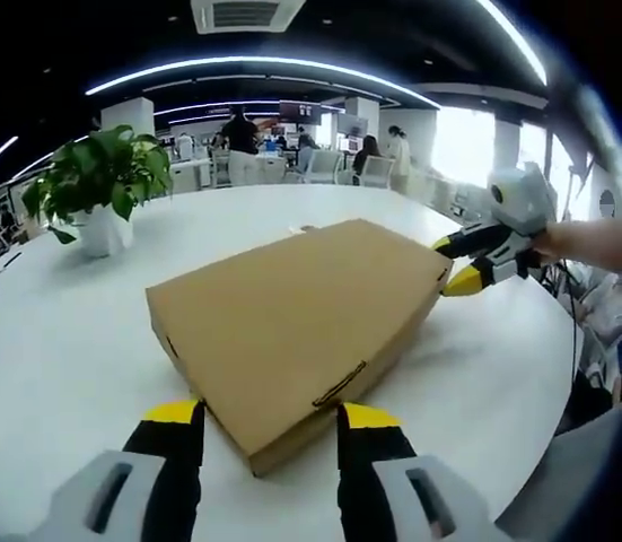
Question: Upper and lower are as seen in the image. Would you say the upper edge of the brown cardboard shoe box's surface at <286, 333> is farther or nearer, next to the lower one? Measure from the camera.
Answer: Farther

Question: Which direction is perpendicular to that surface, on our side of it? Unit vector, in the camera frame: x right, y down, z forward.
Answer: (0.10, -0.84, -0.53)

